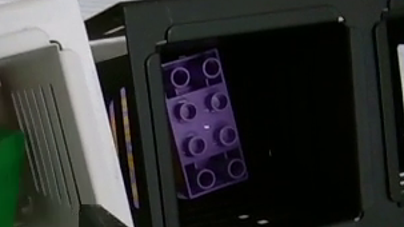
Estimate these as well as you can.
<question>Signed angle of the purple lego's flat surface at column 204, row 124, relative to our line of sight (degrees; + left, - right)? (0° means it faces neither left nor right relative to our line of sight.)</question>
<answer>-30</answer>
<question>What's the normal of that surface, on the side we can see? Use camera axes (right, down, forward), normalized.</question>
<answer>x=0.49, y=-0.03, z=-0.87</answer>
